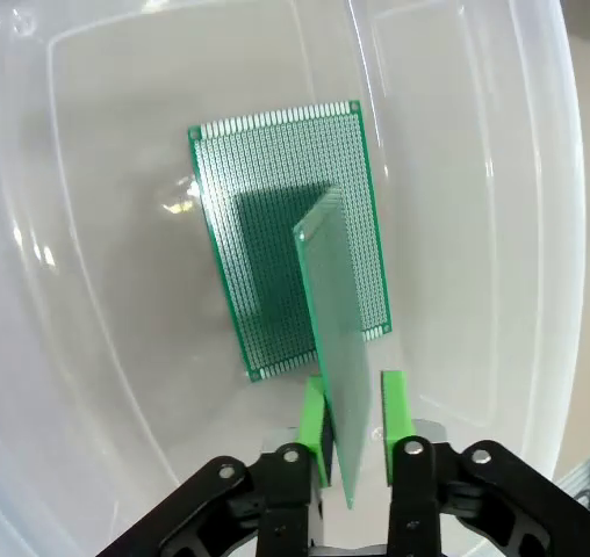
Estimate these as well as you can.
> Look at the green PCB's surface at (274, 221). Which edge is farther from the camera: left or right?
Right.
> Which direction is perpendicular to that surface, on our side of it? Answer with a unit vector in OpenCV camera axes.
x=0.31, y=0.22, z=-0.93
